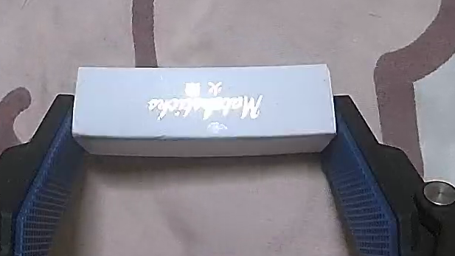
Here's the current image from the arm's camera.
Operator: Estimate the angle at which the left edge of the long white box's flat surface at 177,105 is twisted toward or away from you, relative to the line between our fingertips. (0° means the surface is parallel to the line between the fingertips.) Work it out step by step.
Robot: Normal (right, down, forward): x=-0.02, y=-0.28, z=-0.96
Line between the fingertips: x=1.00, y=-0.01, z=0.05
Result: 4 degrees away.
